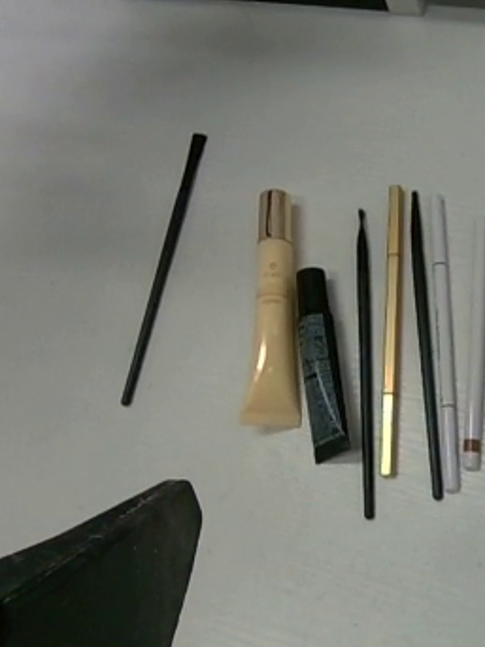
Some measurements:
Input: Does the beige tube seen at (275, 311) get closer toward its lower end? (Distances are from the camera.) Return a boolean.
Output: true
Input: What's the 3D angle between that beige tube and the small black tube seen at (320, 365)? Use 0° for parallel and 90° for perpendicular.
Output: 9°
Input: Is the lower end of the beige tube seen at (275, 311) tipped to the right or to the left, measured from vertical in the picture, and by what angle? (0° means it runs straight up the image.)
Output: 1° left
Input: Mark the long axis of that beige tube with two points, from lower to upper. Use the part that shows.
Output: (273, 427) and (277, 191)
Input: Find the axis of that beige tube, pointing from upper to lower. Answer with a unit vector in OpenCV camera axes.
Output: x=-0.03, y=0.95, z=-0.30
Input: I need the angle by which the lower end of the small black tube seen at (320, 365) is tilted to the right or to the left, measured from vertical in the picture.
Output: 8° right
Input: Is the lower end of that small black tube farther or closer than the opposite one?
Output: closer
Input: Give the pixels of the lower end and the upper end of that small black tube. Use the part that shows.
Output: (333, 461) and (306, 268)
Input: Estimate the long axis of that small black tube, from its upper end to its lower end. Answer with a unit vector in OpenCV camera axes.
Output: x=0.09, y=0.92, z=-0.39
